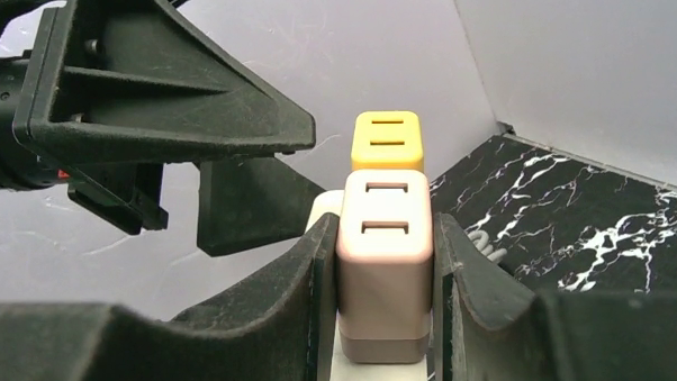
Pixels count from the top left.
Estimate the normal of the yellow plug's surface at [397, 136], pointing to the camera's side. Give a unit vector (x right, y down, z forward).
x=-0.15, y=-0.74, z=-0.66
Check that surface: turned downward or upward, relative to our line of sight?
Up.
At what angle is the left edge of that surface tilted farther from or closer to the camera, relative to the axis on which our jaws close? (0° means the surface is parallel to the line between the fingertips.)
3 deg farther.
